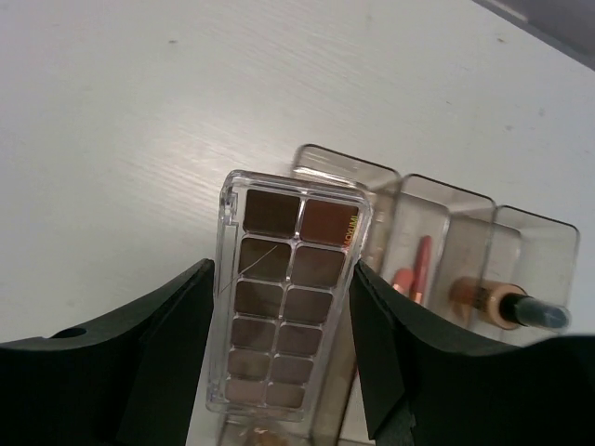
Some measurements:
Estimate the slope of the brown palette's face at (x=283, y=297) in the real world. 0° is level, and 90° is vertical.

29 degrees

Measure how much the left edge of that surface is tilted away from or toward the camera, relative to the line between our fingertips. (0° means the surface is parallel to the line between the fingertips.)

2 degrees toward the camera

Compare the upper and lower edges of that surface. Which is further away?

The lower edge

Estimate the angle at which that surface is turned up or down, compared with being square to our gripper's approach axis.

25 degrees up

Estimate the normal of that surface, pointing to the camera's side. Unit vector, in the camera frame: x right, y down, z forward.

[0.03, 0.42, -0.91]

